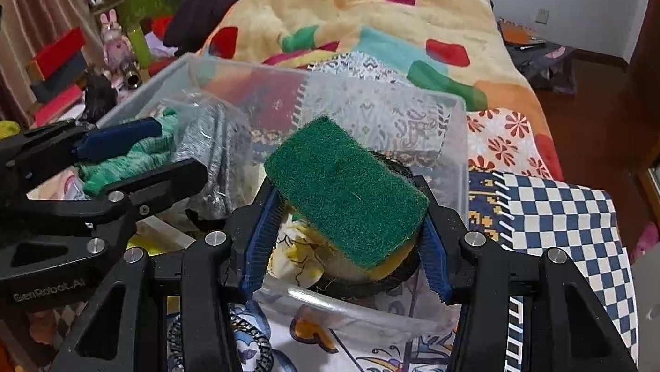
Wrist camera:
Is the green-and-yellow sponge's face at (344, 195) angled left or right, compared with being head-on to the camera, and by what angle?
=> 8° left.
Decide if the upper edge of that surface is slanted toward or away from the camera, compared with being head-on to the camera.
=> Away.
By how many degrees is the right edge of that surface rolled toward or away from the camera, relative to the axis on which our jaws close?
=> 8° toward.
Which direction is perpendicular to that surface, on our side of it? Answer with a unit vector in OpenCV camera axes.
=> [-0.16, -0.43, -0.89]
